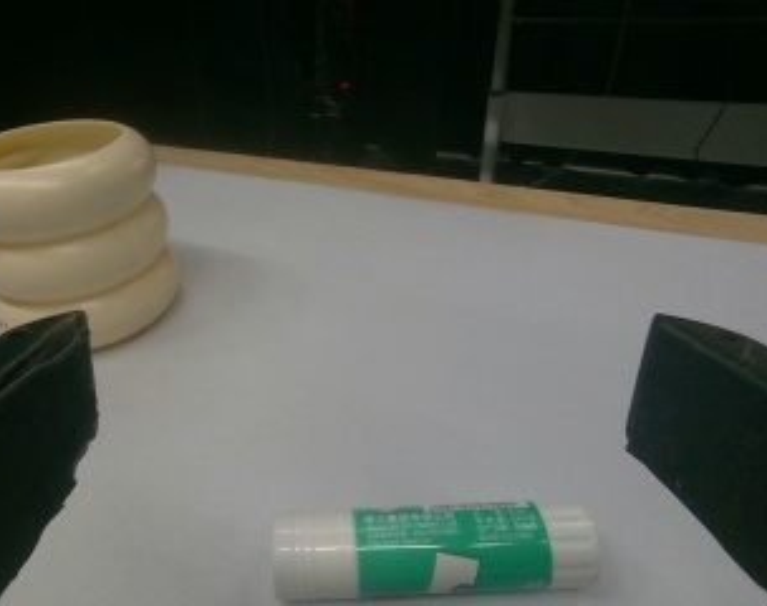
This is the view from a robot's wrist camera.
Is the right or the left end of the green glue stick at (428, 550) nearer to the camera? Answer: The left end
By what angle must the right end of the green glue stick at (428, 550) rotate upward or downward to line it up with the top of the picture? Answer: Turn it downward by 1 deg
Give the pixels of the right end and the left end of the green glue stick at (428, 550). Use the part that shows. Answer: (598, 547) and (273, 551)
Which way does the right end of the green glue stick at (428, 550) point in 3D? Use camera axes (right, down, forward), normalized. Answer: (1.00, -0.04, 0.08)
